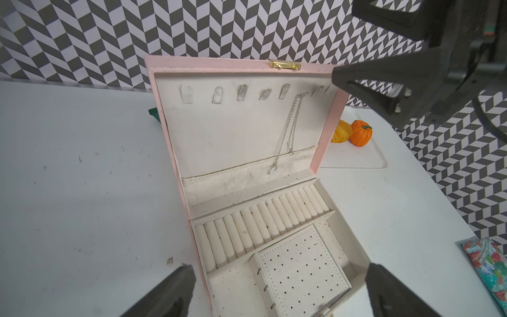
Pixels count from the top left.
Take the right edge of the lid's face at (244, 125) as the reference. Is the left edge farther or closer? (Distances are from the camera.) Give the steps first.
Normal (right, down, forward): (0.38, 0.66, -0.65)
Result: Closer.
